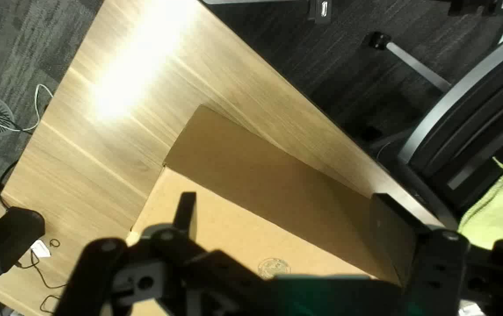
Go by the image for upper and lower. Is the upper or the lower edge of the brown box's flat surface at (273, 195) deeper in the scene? Upper.
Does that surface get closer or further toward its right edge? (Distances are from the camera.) Further.
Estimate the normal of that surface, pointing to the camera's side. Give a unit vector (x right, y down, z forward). x=0.50, y=-0.75, z=-0.43
